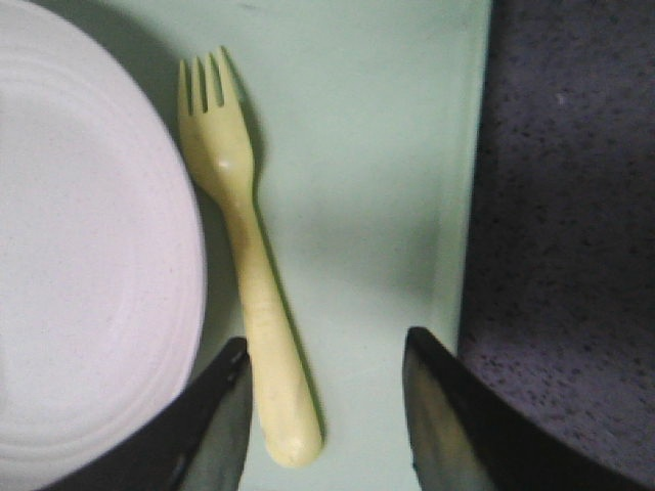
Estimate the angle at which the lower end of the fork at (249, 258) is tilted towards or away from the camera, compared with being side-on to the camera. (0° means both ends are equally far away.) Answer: 4 degrees away
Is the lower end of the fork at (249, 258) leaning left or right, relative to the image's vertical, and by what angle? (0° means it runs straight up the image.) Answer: 15 degrees right
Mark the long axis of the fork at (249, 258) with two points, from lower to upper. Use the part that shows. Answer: (302, 465) and (194, 52)
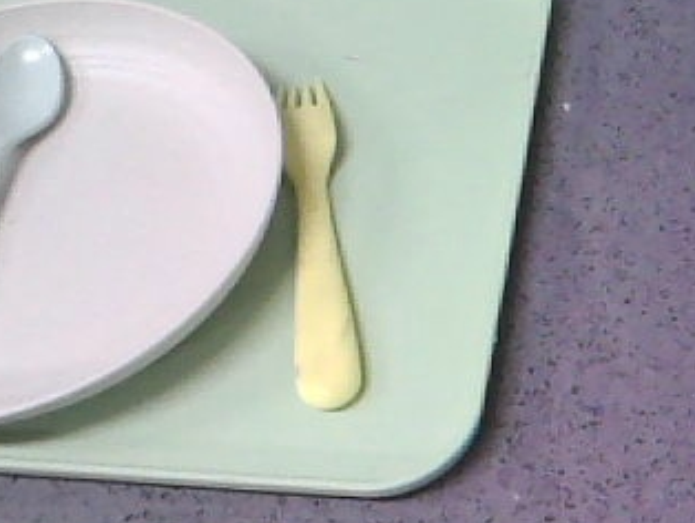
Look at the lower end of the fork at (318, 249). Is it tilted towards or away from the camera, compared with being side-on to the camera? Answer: Towards
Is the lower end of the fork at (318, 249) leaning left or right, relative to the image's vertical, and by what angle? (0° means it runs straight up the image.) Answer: 5 degrees right
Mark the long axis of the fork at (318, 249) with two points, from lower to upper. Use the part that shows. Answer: (332, 409) and (302, 83)
